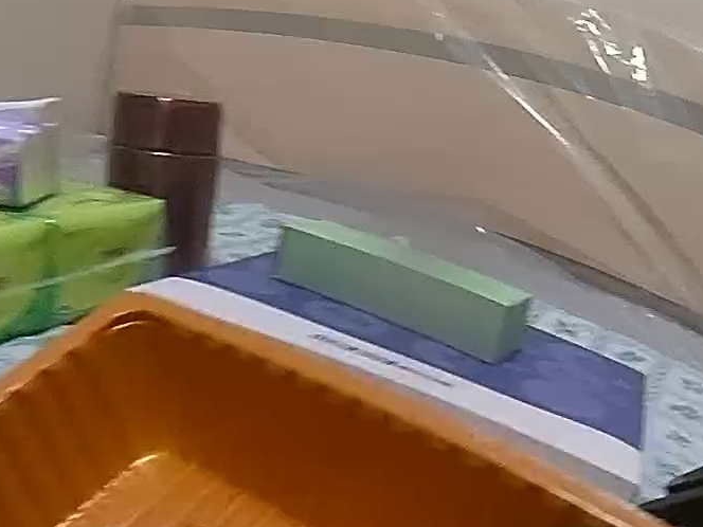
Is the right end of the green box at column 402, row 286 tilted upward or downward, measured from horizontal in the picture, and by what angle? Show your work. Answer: Ends: right column 522, row 335; left column 279, row 243
Result: 21° down
